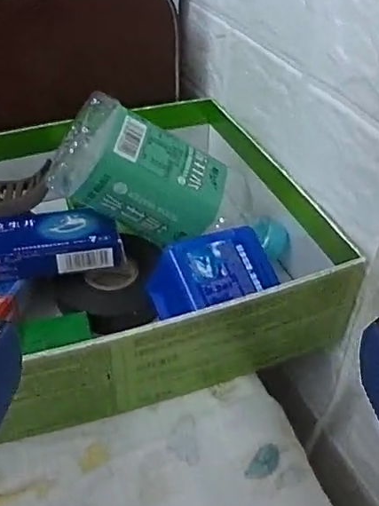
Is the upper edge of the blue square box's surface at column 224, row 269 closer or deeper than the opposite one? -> deeper
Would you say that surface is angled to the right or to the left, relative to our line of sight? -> right
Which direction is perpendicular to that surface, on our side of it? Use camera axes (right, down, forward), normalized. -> x=0.25, y=-0.47, z=-0.85
